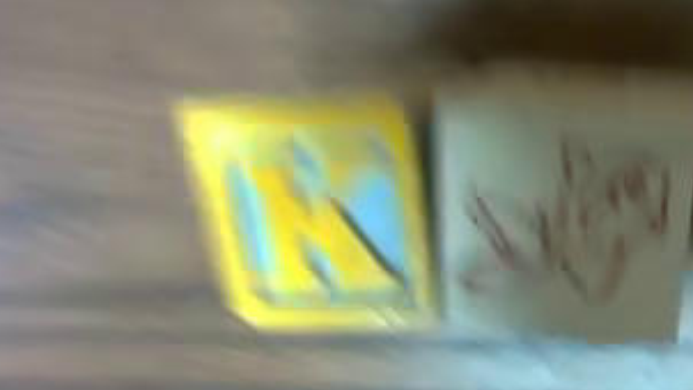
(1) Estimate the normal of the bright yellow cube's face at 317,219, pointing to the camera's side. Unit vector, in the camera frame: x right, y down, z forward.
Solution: [-0.35, 0.30, -0.89]
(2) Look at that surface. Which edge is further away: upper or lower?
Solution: lower
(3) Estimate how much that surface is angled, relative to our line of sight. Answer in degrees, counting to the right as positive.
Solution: -24
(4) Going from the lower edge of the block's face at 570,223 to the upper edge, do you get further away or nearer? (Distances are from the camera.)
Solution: nearer
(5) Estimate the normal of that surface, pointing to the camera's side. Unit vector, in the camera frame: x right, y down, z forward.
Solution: [-0.38, 0.30, -0.87]
